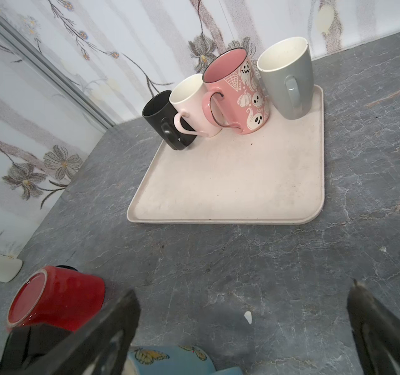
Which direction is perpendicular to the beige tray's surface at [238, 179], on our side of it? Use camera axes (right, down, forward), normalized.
(-0.55, -0.54, -0.64)
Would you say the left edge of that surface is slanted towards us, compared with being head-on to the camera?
No.
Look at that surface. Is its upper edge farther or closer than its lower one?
Farther.
